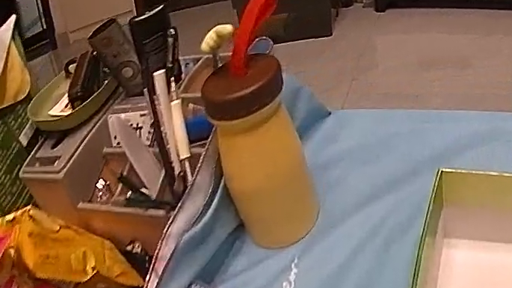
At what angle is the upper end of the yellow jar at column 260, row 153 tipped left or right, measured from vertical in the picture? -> 18 degrees left.
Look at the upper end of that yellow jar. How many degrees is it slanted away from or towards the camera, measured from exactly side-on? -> 33 degrees towards the camera.
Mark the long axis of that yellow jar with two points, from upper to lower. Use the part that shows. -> column 234, row 60 and column 293, row 242
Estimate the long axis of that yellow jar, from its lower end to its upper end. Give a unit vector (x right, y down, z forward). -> [-0.31, -0.81, -0.50]
